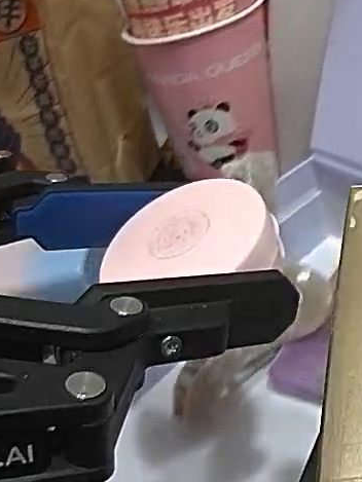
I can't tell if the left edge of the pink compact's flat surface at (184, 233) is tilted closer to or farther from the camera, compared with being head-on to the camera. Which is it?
farther from the camera

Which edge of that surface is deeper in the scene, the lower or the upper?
the upper edge

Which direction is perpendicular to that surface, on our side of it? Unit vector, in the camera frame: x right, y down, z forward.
[-0.42, -0.68, -0.60]

